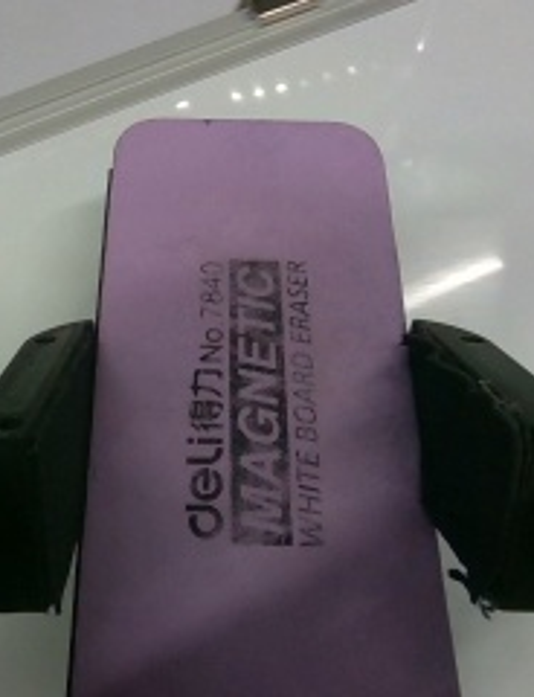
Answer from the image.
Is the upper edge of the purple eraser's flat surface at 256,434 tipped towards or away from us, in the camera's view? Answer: away from us
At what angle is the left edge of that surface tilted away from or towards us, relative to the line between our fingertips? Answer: towards us by 1 deg
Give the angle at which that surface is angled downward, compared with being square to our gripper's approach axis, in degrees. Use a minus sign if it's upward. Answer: -41
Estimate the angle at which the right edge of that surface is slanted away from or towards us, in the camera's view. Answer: away from us by 7 deg
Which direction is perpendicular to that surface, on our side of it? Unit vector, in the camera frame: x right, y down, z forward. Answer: x=0.13, y=-0.40, z=-0.91
